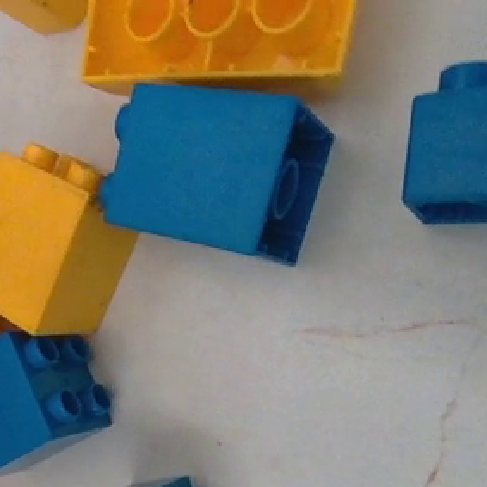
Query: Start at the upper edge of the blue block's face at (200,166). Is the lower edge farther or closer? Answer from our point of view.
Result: closer
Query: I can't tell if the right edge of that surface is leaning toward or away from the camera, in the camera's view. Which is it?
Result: toward the camera
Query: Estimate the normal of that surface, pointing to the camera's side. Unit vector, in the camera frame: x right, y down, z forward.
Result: (-0.34, -0.12, -0.93)
